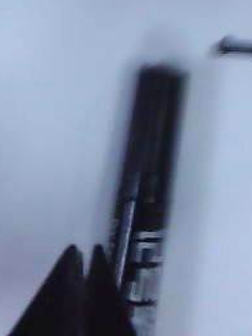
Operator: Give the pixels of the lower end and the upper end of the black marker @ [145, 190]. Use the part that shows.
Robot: [128, 333] and [160, 65]
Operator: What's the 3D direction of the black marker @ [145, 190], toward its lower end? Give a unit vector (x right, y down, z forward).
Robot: (-0.12, 0.98, 0.16)
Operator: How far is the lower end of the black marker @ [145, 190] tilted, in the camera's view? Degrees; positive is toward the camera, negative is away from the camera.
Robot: -12
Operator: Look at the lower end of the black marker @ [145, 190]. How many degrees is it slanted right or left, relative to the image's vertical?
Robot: Left by 7 deg
